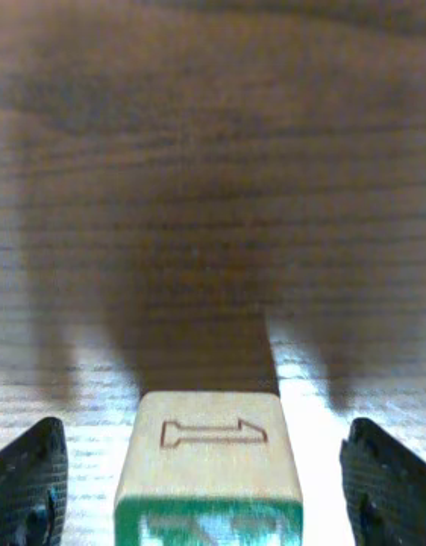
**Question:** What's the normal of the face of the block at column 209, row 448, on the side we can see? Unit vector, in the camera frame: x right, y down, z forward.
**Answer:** (0.02, -0.95, -0.32)

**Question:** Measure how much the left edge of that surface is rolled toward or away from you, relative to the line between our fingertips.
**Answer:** 0°.

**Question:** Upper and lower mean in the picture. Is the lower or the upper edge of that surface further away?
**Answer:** Upper.

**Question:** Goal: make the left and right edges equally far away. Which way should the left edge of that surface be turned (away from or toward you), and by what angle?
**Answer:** Turn it away from me by 2°.

